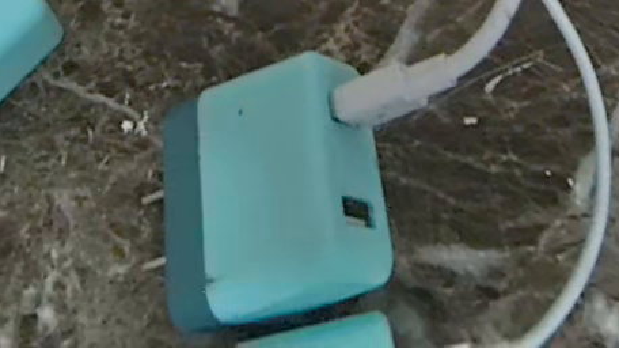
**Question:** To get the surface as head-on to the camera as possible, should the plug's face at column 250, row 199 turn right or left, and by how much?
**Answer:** Turn it 26° right.

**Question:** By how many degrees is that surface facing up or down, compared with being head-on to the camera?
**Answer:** 6° up.

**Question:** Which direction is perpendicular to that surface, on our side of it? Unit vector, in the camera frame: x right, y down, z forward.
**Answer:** x=-0.39, y=-0.11, z=-0.91

